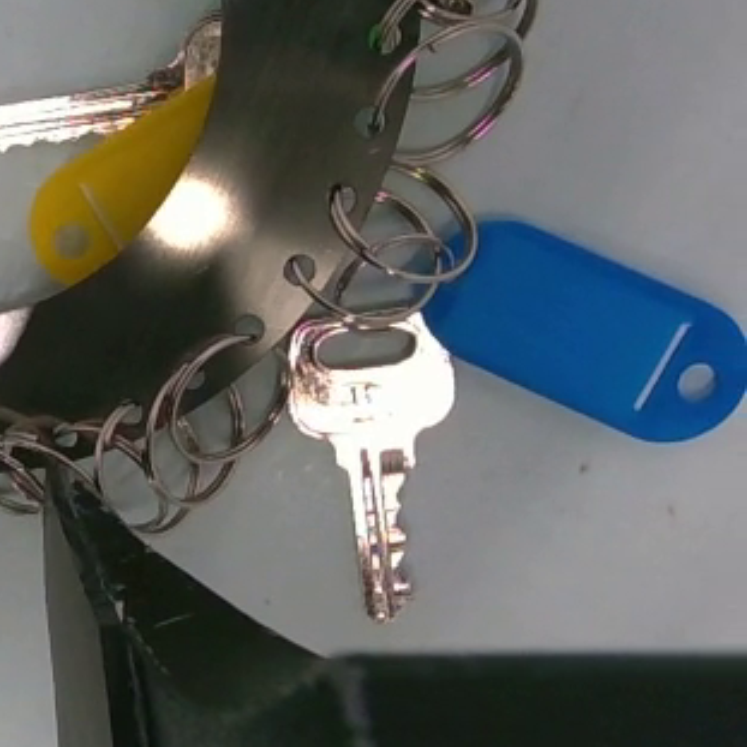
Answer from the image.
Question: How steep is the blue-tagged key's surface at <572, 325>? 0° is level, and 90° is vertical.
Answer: 2°

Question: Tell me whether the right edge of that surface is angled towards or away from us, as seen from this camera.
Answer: away

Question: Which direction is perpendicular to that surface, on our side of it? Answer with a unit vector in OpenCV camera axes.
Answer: (0.15, 0.16, -0.98)

